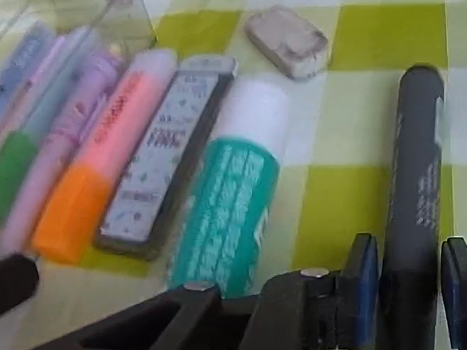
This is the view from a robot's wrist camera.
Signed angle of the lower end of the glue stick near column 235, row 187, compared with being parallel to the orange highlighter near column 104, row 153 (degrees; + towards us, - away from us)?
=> 5
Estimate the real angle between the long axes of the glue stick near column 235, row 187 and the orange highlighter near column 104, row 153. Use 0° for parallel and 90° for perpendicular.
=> 5 degrees.
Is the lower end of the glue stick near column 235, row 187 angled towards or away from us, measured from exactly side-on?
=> Towards us.
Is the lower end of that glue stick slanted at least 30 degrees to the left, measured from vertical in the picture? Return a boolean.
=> False
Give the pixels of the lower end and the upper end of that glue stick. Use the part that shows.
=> column 203, row 299 and column 271, row 75
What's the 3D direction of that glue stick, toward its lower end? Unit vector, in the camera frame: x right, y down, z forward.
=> x=-0.25, y=0.77, z=-0.58
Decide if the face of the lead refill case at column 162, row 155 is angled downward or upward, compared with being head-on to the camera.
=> Upward.
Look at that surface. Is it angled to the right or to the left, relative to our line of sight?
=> To the left.
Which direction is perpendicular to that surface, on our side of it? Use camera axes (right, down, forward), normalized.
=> x=-0.26, y=-0.60, z=-0.76
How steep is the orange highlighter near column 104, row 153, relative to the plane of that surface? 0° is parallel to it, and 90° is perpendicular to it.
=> 0 degrees.
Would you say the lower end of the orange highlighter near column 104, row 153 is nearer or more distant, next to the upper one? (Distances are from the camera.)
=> Nearer.
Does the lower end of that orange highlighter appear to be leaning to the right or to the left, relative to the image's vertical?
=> To the left.
